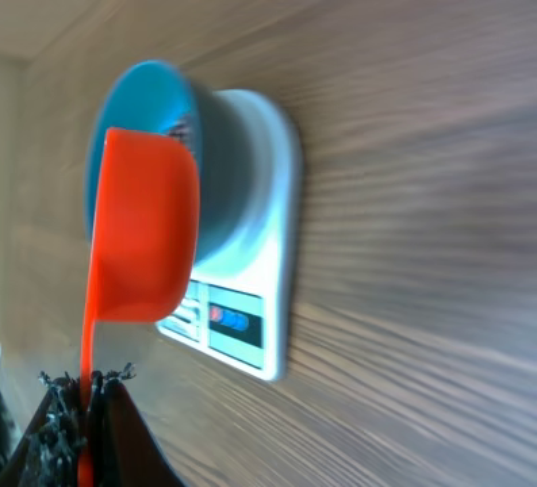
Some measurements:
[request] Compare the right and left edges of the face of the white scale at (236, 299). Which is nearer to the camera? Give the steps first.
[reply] Normal (right, down, forward): (-0.69, 0.06, -0.72)
Result: The right edge
